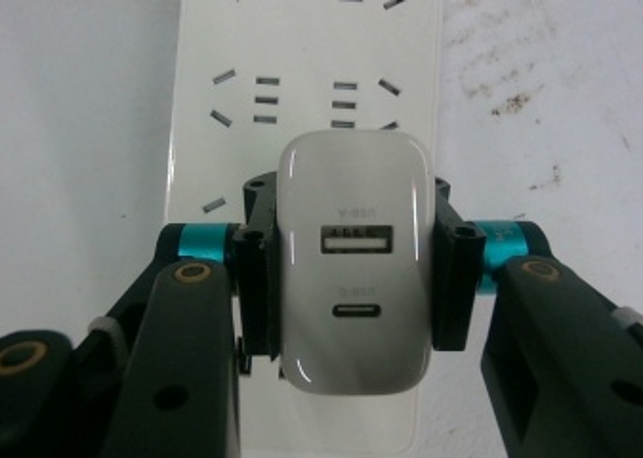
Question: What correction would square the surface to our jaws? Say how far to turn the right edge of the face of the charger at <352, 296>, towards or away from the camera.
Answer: 0°

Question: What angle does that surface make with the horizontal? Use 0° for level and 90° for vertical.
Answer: 4°

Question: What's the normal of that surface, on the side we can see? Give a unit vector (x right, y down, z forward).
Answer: (0.03, 0.04, -1.00)

